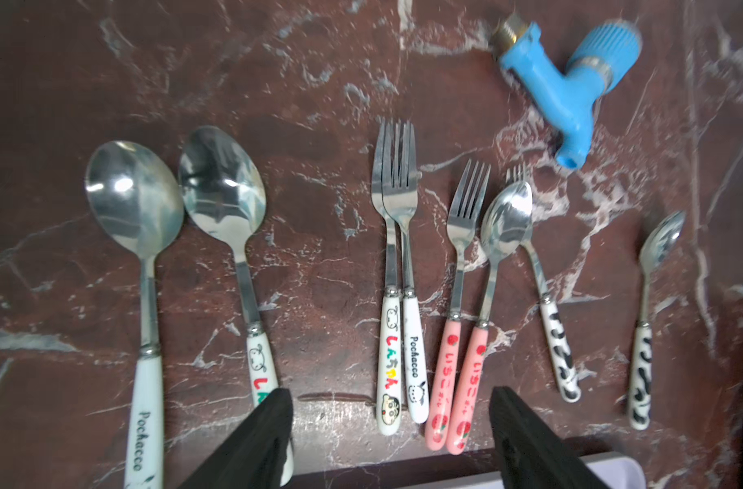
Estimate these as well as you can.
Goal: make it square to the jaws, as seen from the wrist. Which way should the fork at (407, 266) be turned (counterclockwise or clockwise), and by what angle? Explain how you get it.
Ends: upper (395, 122); lower (419, 423)
Axis, lower to upper (right, down, forward): [-0.09, -1.00, -0.03]
Fingers: [0.06, -0.46, 0.89]
Result: Turn it 5 degrees CW.
